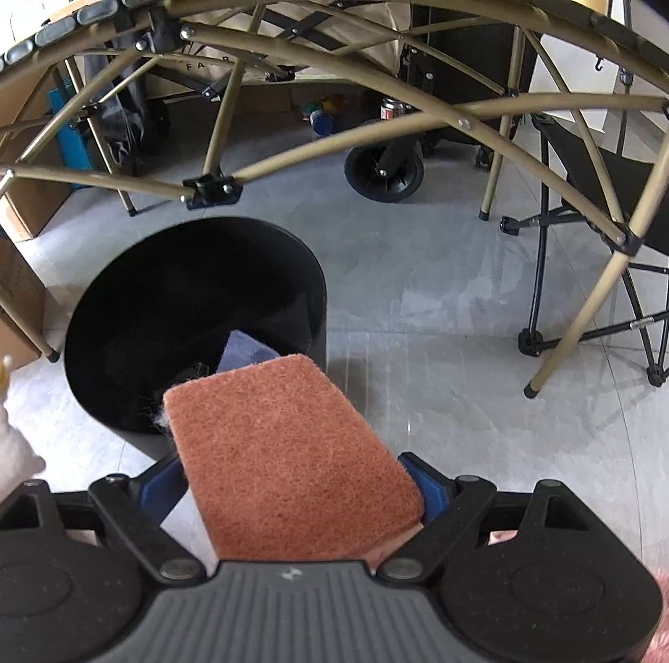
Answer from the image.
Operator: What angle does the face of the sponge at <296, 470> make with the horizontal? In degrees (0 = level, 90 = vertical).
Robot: 20 deg
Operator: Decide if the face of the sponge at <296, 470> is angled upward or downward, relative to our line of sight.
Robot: Upward
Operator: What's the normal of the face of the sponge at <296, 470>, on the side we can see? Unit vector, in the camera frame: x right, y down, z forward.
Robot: (0.06, -0.82, -0.57)
